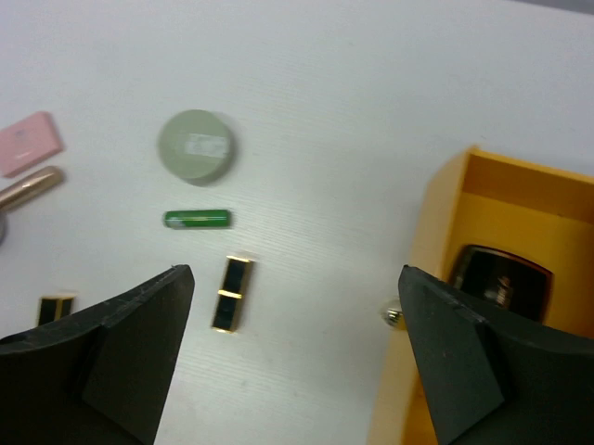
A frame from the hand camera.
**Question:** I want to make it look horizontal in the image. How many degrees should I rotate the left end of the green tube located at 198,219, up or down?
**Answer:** turn it 1° up

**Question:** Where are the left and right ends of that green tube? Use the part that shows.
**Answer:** 163,220 and 232,218

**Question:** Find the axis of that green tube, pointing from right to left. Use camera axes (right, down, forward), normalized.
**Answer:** [-1.00, 0.02, -0.02]

